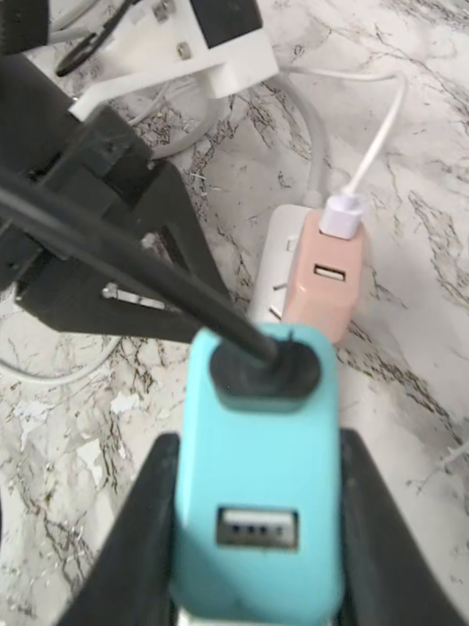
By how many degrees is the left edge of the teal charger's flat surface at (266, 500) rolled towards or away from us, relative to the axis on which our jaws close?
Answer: towards by 1 deg
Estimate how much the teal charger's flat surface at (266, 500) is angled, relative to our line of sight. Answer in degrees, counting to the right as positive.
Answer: 4
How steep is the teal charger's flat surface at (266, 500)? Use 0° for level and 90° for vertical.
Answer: 14 deg
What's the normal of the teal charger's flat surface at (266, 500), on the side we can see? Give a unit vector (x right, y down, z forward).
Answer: [0.01, -0.21, -0.98]
